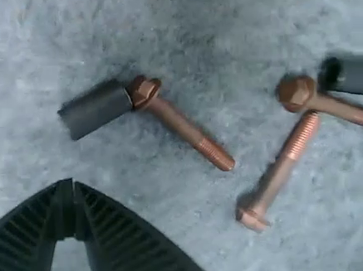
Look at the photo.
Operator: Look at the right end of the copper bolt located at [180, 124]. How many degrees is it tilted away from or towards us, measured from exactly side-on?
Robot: 31 degrees away
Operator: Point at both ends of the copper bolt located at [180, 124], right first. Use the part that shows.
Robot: [232, 168] and [131, 82]
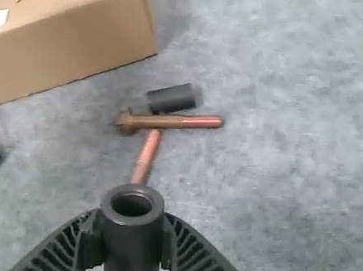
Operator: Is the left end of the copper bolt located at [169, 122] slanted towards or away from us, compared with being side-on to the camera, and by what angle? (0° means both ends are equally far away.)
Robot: 6 degrees away
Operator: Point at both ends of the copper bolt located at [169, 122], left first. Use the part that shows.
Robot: [116, 122] and [223, 121]
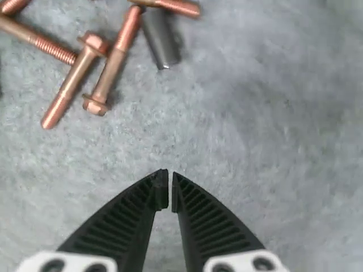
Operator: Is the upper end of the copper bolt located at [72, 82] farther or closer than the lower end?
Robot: closer
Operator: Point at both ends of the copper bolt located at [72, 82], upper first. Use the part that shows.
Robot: [99, 37] and [45, 128]
